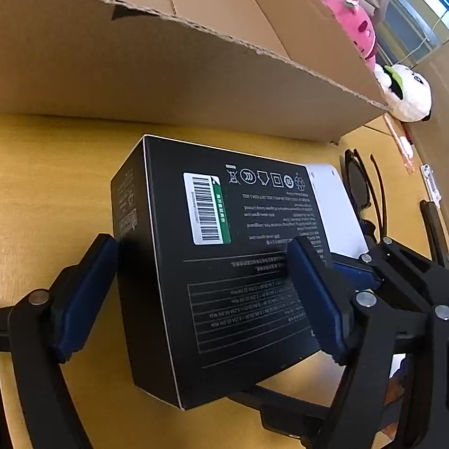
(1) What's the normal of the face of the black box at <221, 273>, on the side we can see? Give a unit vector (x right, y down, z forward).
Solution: (0.57, -0.25, -0.78)
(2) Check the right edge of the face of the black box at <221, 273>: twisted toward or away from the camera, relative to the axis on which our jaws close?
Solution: Away
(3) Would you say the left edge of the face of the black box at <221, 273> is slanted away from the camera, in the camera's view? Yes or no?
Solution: No
